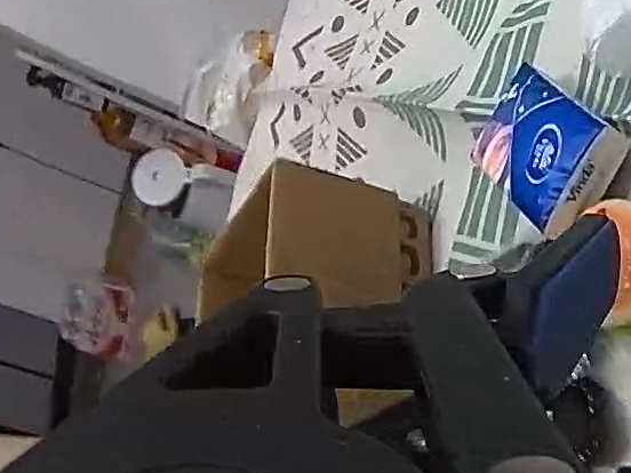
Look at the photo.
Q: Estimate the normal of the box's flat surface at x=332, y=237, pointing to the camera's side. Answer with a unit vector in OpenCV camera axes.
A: x=0.33, y=-0.44, z=-0.84
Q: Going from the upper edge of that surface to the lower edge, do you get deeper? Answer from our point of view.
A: No
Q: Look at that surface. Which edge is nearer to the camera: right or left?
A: The left edge
